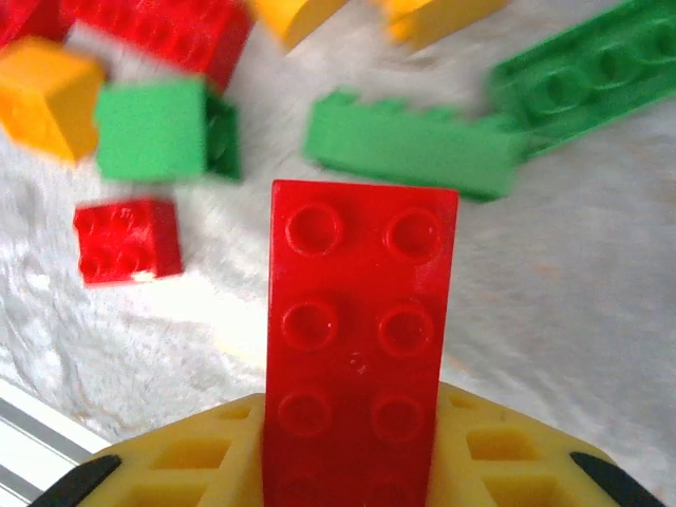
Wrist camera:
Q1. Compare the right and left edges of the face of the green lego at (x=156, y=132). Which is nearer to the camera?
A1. Right

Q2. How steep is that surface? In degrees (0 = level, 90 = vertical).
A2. 1 deg

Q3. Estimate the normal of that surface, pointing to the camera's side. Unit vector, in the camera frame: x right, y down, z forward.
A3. (-0.16, 0.04, -0.99)

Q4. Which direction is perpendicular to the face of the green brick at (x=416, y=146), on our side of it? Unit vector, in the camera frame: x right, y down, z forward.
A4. (-0.16, 0.05, -0.99)

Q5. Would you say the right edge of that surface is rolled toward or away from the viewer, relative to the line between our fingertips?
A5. Toward

